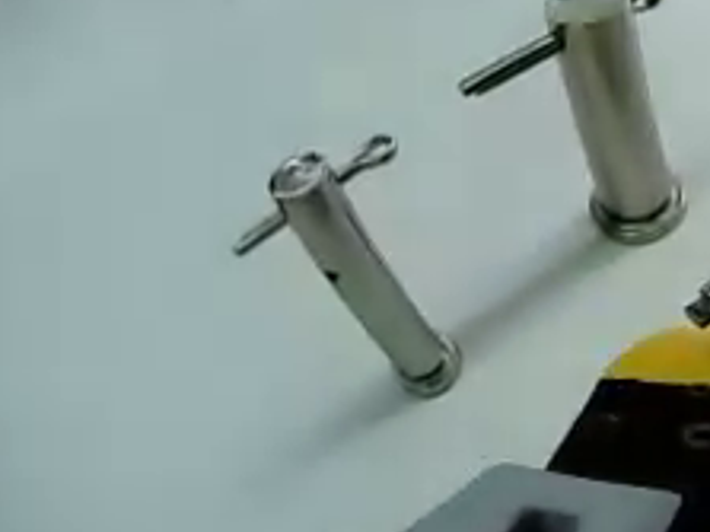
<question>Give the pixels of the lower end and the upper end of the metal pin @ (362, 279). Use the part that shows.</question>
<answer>(447, 390) and (288, 160)</answer>
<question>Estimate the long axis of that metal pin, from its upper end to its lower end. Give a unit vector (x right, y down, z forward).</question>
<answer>x=0.43, y=0.63, z=0.65</answer>
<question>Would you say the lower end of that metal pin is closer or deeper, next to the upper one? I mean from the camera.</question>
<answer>deeper</answer>
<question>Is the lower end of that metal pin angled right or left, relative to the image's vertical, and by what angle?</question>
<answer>right by 35°</answer>
